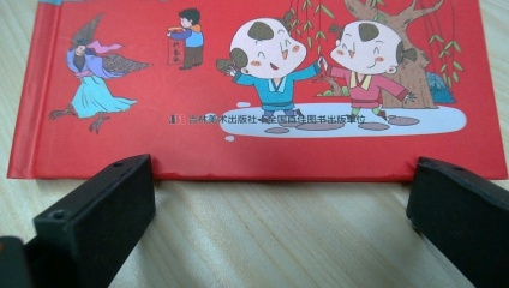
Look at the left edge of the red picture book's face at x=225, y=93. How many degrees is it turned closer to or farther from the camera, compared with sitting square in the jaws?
Farther by 2°.
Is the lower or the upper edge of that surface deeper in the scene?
Upper.
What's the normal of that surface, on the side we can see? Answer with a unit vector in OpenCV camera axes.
[-0.03, -0.29, -0.96]
